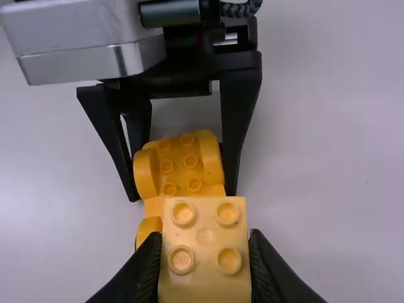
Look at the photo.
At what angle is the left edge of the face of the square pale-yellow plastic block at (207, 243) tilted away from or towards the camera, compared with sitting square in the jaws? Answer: 1° towards the camera.
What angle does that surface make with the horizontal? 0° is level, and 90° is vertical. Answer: 10°.
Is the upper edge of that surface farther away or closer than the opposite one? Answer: Farther away.
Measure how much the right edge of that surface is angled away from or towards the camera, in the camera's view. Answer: 1° away from the camera.
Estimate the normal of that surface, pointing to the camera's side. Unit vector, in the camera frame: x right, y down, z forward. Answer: [0.00, -0.50, -0.87]
